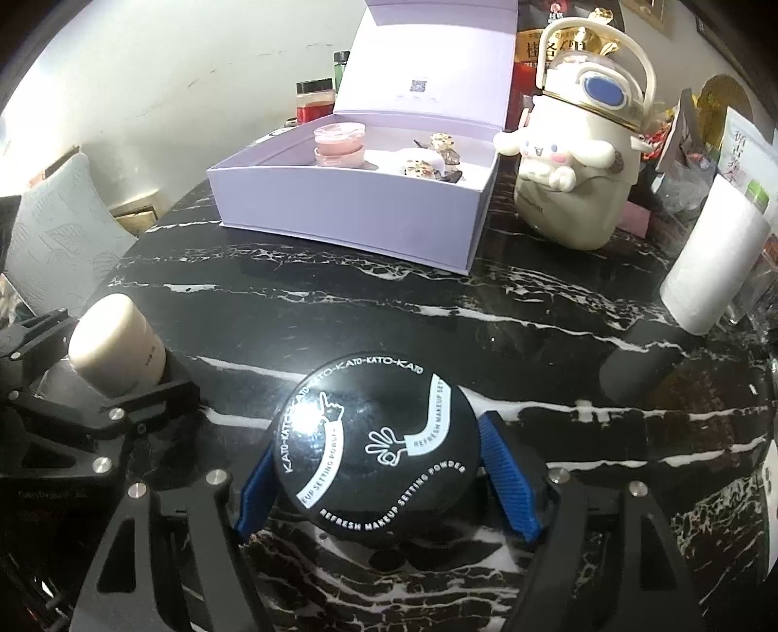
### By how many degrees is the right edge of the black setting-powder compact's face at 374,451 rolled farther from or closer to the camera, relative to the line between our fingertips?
0 deg

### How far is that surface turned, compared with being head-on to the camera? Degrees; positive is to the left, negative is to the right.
2

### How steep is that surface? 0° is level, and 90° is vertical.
1 deg

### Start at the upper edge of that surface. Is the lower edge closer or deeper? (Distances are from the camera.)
Closer

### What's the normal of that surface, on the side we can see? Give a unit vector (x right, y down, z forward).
x=0.01, y=-0.66, z=-0.75

